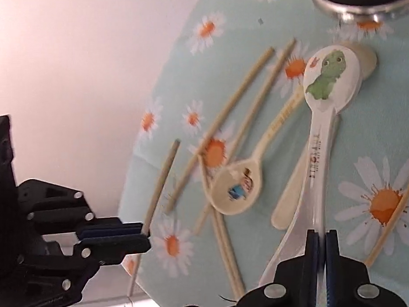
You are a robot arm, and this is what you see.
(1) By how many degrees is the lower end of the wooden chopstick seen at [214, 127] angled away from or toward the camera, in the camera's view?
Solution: Away by 14°
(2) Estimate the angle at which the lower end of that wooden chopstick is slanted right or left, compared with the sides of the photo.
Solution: Left by 33°
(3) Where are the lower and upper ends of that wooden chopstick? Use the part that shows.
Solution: [165, 212] and [272, 48]
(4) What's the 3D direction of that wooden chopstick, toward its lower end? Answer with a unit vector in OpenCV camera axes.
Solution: (-0.51, 0.80, 0.30)
